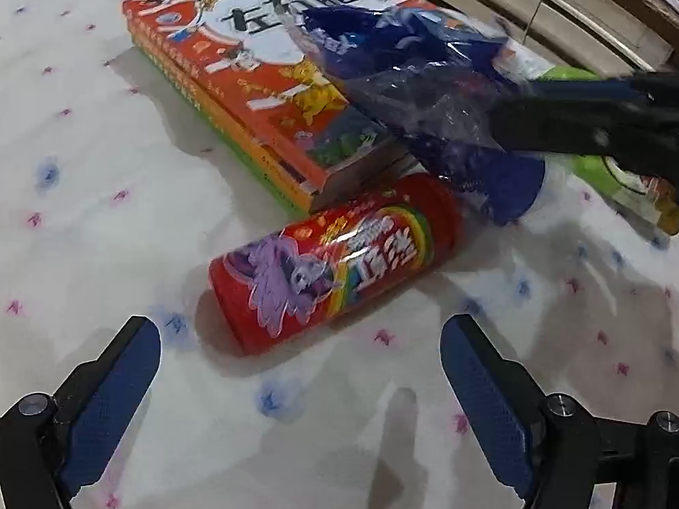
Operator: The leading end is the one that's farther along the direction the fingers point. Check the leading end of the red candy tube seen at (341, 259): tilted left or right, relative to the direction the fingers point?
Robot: Right
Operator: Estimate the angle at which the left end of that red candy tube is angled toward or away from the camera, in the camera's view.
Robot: 26 deg toward
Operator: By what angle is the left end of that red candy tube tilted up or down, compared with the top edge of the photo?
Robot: 26 deg down
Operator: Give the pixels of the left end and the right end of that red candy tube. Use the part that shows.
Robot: (221, 314) and (459, 200)
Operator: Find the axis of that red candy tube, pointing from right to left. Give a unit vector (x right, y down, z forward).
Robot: x=-0.83, y=0.39, z=-0.40
